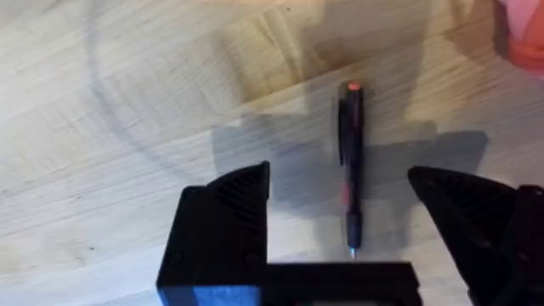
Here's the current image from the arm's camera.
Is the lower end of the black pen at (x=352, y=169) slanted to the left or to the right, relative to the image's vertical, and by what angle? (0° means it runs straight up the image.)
2 degrees right

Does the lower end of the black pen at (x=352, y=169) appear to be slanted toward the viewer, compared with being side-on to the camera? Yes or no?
No

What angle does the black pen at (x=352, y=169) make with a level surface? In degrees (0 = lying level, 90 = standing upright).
1 degree

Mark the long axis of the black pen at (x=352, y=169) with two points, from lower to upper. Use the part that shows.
(x=356, y=258) and (x=349, y=82)

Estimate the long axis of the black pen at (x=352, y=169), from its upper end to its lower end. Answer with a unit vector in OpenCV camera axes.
[0.14, 0.90, 0.41]

